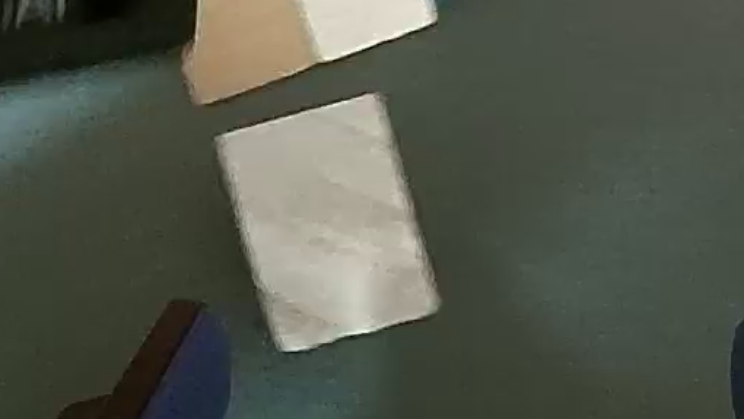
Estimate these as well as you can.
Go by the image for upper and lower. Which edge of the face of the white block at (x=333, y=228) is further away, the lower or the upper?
Lower.
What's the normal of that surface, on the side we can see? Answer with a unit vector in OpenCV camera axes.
(-0.03, 0.14, -0.99)
